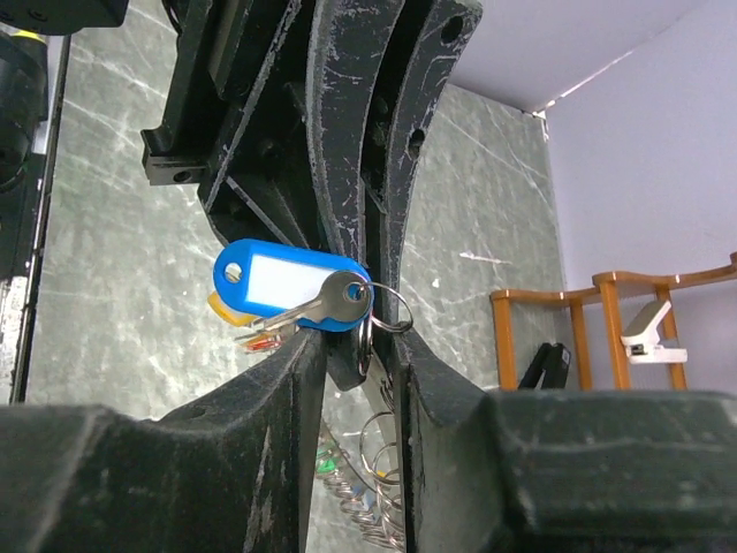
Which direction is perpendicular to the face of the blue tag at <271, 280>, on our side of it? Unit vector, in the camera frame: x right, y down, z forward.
x=-0.09, y=0.13, z=-0.99
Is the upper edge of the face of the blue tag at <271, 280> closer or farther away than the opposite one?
closer
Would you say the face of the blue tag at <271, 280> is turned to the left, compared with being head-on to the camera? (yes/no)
yes
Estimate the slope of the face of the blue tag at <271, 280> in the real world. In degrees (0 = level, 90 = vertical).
40°
